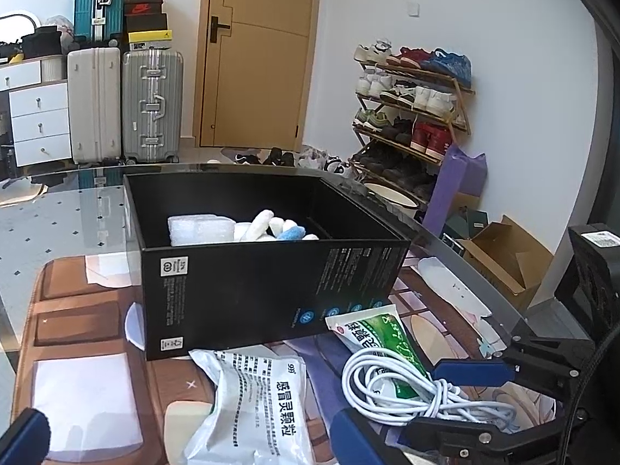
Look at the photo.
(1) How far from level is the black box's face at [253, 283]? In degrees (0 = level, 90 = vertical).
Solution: 90 degrees
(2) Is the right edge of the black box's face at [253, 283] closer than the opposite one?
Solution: No
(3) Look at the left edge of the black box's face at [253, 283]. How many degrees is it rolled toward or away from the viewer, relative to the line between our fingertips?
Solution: 14 degrees toward
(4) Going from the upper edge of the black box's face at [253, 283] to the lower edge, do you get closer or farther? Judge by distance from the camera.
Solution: Farther
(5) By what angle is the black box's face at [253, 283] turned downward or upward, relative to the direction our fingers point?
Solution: 26 degrees down
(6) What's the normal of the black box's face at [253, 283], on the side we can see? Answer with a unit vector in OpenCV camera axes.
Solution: (0.51, 0.46, -0.73)
